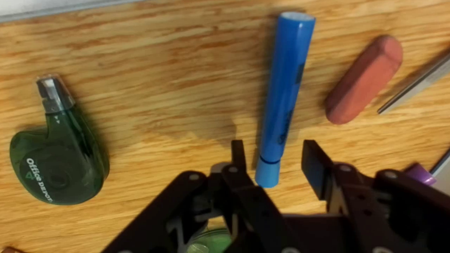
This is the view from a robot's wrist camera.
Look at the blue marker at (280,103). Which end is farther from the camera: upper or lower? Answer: Lower
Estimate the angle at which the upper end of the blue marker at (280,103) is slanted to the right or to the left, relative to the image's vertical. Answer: 11° right
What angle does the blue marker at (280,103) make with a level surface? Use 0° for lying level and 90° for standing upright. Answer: 1°
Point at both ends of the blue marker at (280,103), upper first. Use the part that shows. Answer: (298,12) and (264,187)
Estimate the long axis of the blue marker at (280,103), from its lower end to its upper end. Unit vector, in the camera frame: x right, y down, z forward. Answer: (0.04, -0.80, -0.60)
